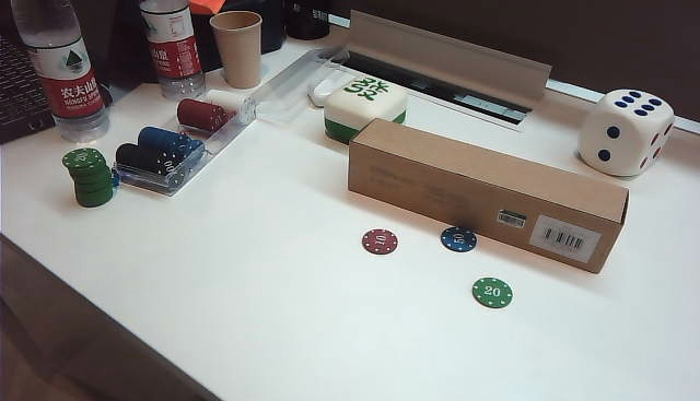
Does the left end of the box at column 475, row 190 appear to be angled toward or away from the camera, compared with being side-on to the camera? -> Away.
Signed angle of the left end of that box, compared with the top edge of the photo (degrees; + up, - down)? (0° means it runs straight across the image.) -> 18
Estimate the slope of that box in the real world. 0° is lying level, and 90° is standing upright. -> 1°.
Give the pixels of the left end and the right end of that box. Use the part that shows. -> column 348, row 148 and column 617, row 237
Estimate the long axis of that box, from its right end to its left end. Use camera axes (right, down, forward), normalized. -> x=-0.87, y=-0.32, z=0.37
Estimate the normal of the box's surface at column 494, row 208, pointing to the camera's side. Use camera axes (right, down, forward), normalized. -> x=-0.47, y=0.50, z=-0.72
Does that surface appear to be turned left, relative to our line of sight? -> Yes.
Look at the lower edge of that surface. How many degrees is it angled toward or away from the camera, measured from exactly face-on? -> 32° away.
